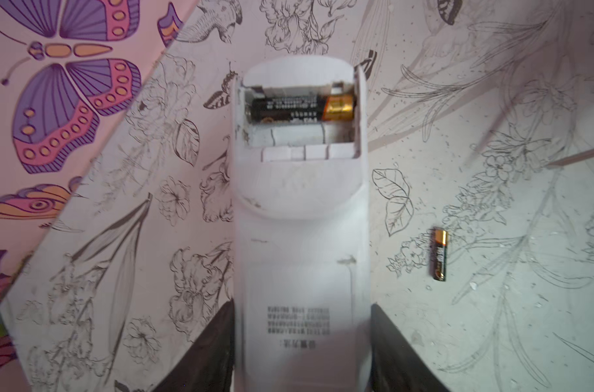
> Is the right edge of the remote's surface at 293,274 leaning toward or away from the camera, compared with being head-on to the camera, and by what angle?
toward the camera by 8°
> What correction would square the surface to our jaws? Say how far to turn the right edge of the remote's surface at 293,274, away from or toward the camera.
turn it away from the camera by 6°
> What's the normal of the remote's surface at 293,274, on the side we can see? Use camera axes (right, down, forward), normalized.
(-0.12, -0.05, -0.99)
